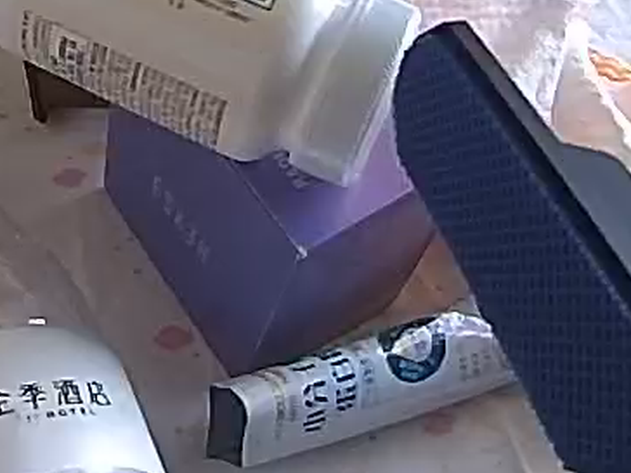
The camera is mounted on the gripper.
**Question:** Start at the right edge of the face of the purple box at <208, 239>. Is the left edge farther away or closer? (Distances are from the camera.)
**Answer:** farther away

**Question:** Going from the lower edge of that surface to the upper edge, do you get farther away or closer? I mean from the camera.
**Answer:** closer

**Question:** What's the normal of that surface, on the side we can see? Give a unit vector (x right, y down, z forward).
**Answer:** [-0.78, 0.43, -0.45]

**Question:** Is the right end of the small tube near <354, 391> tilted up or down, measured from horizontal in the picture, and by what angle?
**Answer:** 18° up

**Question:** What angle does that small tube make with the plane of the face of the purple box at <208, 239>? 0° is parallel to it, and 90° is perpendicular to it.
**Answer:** 75°

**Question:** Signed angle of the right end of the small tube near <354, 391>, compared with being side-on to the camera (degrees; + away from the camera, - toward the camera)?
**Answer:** 31

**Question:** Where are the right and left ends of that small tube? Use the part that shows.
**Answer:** <502, 336> and <203, 435>

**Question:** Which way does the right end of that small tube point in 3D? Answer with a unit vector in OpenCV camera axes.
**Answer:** [0.84, -0.19, 0.50]

